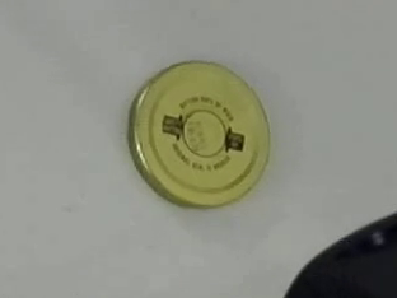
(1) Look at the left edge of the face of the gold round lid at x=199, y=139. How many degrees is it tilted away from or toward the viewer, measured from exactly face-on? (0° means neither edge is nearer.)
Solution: 25 degrees toward.
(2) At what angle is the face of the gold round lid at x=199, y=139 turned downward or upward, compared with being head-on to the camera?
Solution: 13 degrees up.
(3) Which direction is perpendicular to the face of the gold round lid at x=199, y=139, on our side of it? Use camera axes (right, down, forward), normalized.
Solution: (0.42, -0.20, -0.88)
